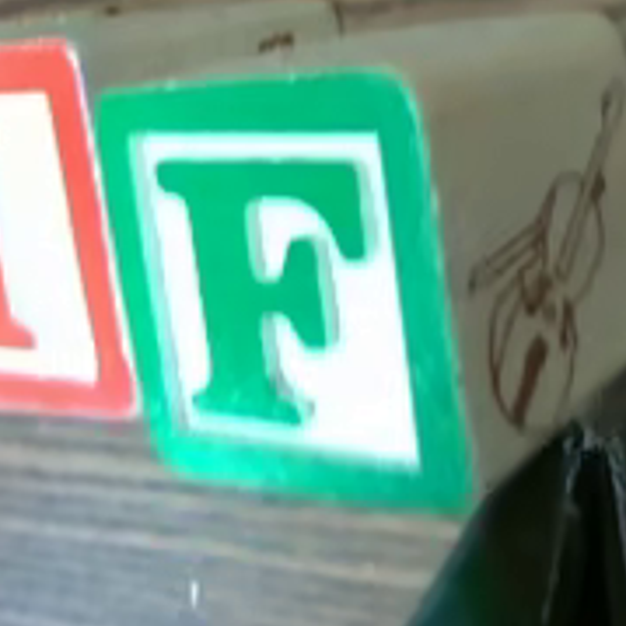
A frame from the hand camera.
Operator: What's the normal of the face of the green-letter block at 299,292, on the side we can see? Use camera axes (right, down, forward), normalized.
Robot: x=-0.62, y=0.32, z=-0.71
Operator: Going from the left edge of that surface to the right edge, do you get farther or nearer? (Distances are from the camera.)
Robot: nearer
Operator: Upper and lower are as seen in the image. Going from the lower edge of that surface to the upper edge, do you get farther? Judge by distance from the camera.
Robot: no
